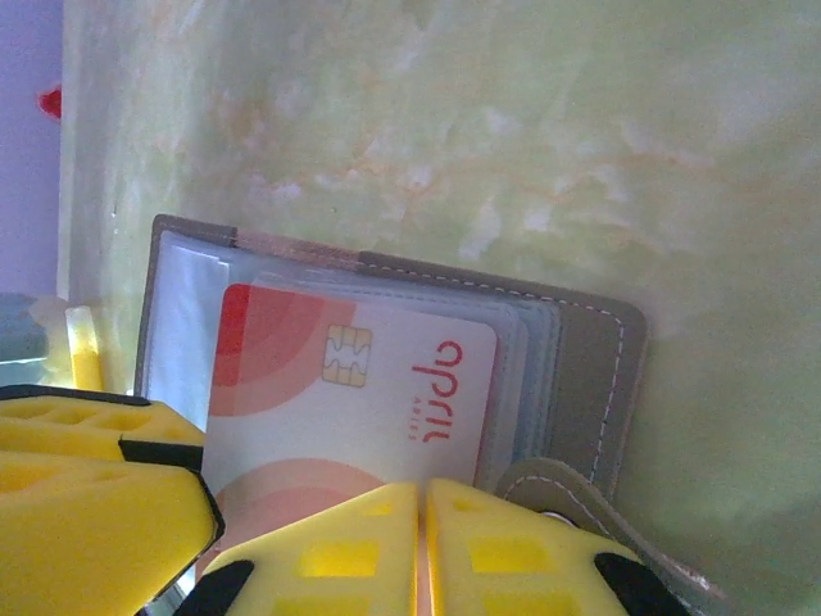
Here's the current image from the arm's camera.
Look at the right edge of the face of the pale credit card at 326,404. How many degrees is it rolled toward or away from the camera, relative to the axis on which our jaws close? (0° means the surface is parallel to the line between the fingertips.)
toward the camera by 10°
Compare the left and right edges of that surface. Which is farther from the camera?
the left edge
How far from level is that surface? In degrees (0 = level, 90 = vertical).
34°
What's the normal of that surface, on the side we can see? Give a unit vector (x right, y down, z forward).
[-0.20, 0.02, -0.98]
